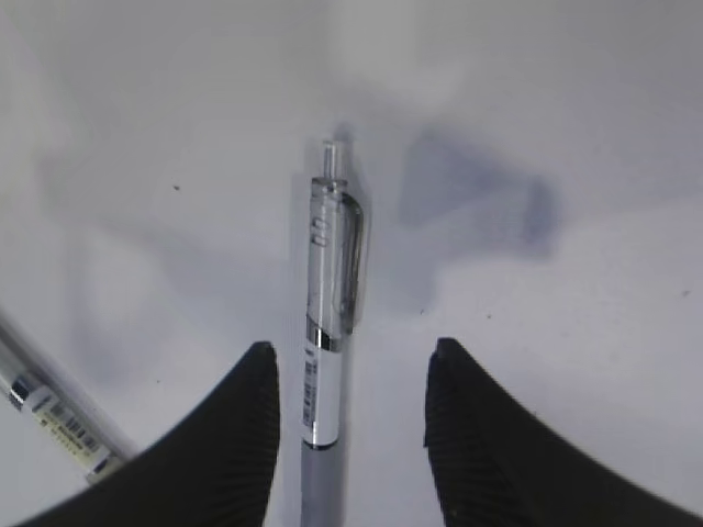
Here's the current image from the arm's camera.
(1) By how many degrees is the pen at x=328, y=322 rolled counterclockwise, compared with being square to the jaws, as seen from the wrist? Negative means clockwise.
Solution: -4
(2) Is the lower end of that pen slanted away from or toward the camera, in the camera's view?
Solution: away
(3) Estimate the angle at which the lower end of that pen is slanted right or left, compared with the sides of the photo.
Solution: left by 3°
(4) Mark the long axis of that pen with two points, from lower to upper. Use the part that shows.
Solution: x=316, y=526 and x=339, y=141
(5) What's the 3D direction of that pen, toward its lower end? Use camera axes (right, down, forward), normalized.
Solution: [-0.06, 0.97, 0.22]
